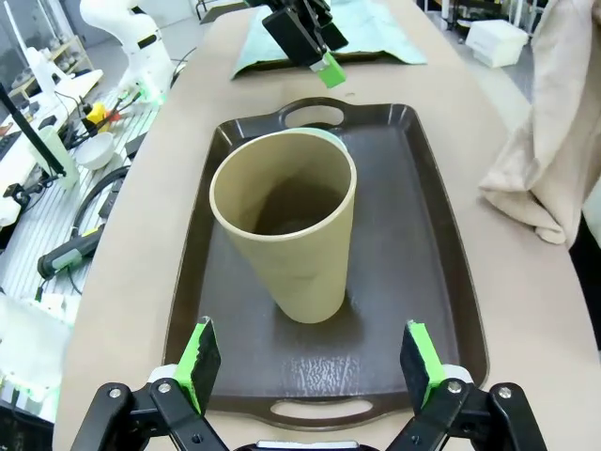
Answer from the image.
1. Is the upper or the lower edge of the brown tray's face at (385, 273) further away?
the upper edge
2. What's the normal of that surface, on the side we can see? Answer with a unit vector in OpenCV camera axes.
[-0.14, -0.58, -0.80]
